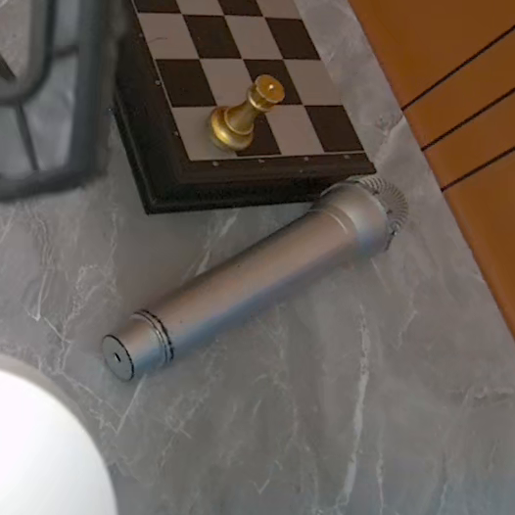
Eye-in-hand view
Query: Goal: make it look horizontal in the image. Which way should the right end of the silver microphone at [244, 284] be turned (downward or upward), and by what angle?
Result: Turn it down by 31 degrees.
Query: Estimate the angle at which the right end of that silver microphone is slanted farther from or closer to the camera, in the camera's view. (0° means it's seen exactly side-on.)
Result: Farther by 43 degrees.
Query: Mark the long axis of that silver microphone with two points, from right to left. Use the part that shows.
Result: [401, 191] and [107, 365]
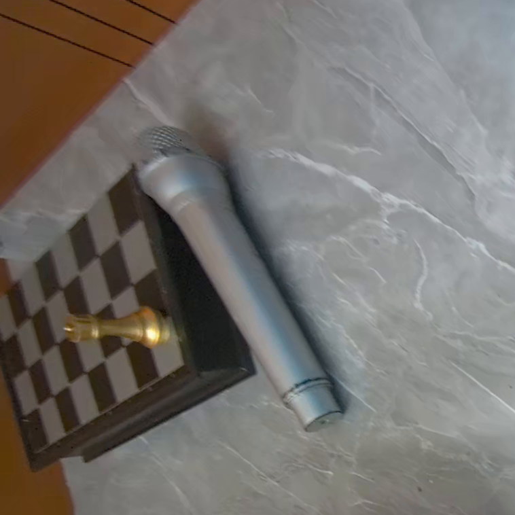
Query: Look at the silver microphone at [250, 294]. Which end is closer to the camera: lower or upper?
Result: Lower.
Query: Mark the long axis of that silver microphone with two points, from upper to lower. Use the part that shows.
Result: [152, 127] and [326, 425]
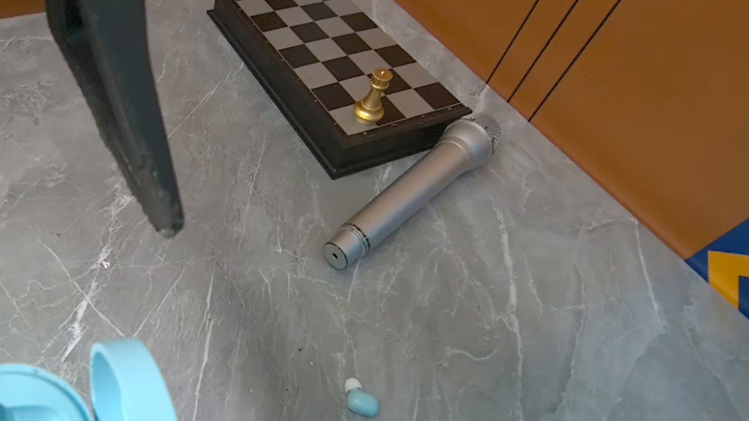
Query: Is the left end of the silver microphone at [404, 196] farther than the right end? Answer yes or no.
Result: No.
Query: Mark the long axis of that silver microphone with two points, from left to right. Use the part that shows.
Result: [327, 262] and [494, 119]
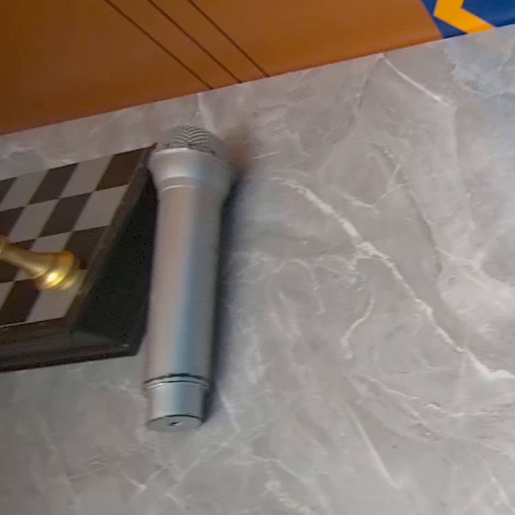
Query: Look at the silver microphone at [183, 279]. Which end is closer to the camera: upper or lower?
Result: Lower.
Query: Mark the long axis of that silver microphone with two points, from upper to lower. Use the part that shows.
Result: [193, 126] and [172, 431]
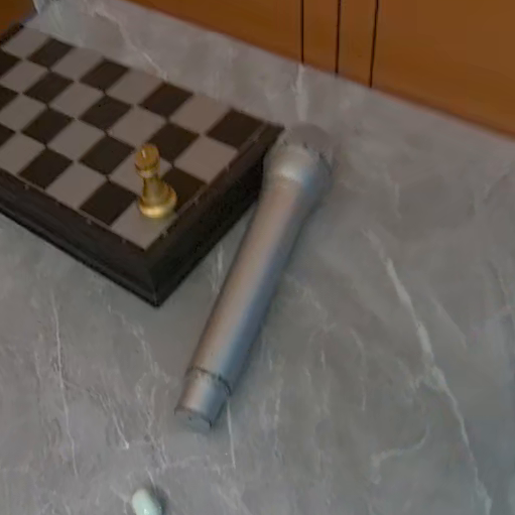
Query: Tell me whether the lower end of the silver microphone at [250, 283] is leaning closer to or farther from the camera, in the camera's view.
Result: Closer.
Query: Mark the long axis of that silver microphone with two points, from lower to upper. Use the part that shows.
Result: [189, 426] and [316, 127]
